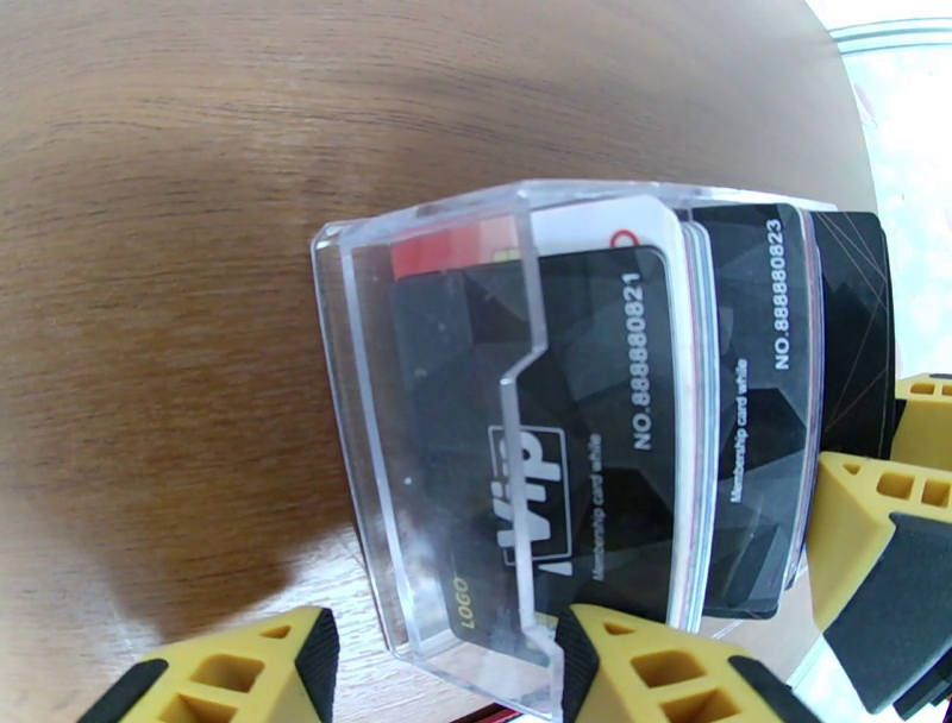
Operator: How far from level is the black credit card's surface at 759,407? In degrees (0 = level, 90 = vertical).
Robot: 47°
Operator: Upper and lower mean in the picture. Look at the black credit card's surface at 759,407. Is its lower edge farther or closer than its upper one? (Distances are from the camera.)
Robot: farther
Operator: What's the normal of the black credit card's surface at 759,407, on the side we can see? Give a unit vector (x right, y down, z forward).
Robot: (-0.26, 0.19, -0.95)
